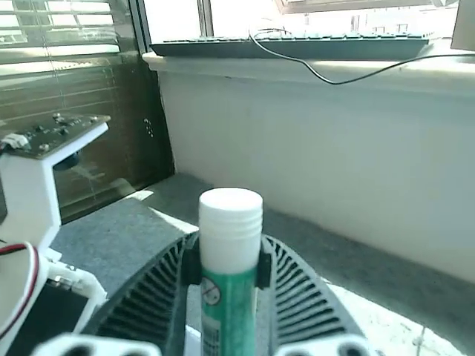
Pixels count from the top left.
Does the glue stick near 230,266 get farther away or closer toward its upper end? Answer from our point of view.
closer
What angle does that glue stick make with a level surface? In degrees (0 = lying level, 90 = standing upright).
76 degrees
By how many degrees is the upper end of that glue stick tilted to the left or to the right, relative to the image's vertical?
1 degree to the right
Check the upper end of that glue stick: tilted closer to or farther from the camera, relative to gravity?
farther from the camera
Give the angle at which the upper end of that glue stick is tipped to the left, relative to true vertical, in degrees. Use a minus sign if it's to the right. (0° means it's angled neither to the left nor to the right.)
-9
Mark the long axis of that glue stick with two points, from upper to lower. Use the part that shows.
232,187 and 228,355
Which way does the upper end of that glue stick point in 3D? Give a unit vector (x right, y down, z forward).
x=0.03, y=-0.97, z=-0.24
